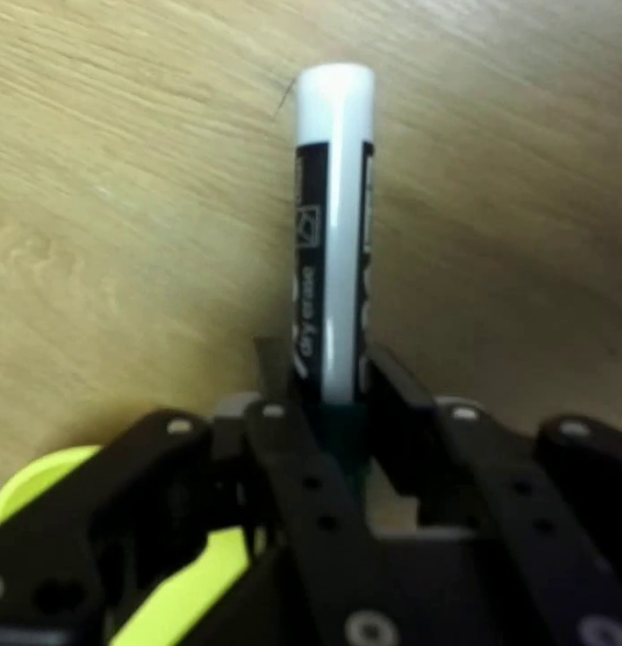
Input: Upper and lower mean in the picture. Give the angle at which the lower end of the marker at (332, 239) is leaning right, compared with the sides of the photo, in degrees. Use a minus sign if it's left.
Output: -1
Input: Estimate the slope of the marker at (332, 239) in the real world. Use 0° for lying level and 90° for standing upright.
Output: 17 degrees
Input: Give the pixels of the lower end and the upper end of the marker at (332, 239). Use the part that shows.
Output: (329, 404) and (336, 63)
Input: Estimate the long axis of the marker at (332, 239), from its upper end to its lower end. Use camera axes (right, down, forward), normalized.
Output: x=-0.02, y=0.99, z=0.12
